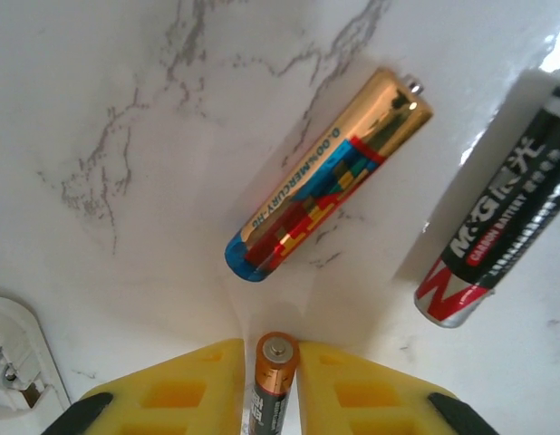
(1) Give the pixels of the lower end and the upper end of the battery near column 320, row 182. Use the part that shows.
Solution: column 236, row 273 and column 415, row 79
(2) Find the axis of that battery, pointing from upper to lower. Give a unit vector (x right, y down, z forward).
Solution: [-0.58, 0.64, 0.50]
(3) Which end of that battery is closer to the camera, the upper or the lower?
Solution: Upper.
